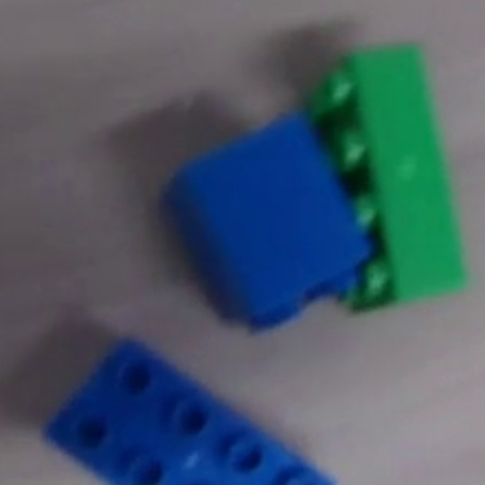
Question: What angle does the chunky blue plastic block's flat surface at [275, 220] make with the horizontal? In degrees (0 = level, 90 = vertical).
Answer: 1°

